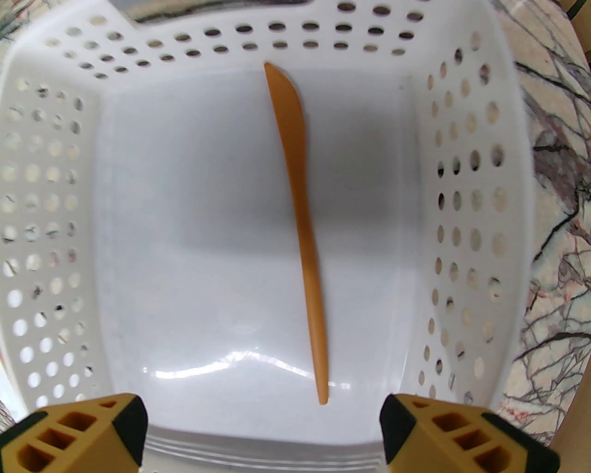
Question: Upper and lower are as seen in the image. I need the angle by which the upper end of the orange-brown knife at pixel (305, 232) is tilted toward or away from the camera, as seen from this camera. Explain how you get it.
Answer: Ends: upper (278, 60); lower (322, 404)
Axis, lower to upper (right, down, forward): (-0.13, -0.99, -0.07)
Result: 5 deg toward

